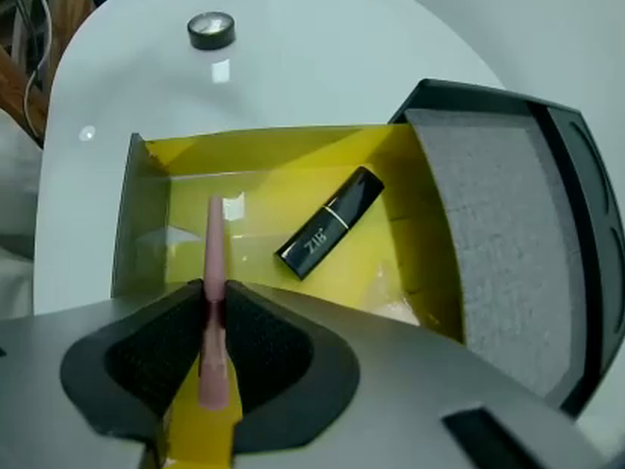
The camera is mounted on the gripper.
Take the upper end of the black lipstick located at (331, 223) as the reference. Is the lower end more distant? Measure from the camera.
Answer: No.
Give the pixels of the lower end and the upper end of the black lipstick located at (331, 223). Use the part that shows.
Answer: (287, 267) and (374, 174)
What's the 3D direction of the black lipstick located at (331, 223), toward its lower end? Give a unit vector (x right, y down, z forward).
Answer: (-0.68, 0.68, -0.28)
